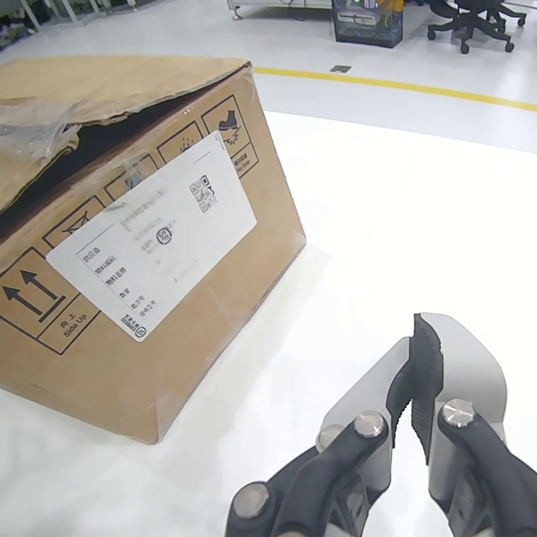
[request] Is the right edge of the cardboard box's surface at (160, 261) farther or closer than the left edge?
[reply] Farther.
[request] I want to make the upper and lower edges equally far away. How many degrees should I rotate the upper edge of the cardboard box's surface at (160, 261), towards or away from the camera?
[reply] Turn it away from the camera by 15°.
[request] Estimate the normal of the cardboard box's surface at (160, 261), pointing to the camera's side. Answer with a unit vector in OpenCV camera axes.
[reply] (0.77, 0.23, -0.59)
